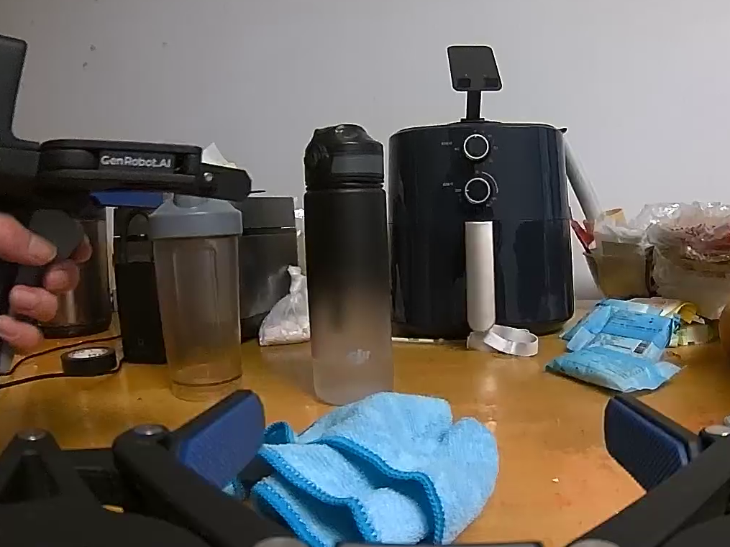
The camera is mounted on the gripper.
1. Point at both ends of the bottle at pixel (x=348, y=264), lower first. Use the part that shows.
(x=356, y=403) and (x=344, y=124)
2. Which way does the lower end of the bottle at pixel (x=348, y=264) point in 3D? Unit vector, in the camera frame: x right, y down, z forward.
[0.04, 0.99, 0.11]
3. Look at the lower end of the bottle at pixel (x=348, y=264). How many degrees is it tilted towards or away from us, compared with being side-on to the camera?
6° away.
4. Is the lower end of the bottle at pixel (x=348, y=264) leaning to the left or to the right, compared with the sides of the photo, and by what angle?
3° right.
